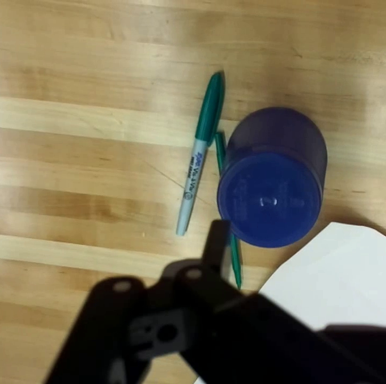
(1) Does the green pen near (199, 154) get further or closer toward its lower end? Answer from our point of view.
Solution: Further
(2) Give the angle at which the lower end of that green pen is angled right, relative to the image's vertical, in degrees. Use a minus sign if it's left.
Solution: -14
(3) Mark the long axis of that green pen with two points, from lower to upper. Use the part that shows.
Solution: (178, 235) and (220, 71)
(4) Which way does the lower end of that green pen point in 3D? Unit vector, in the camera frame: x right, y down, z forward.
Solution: [-0.22, 0.88, 0.43]
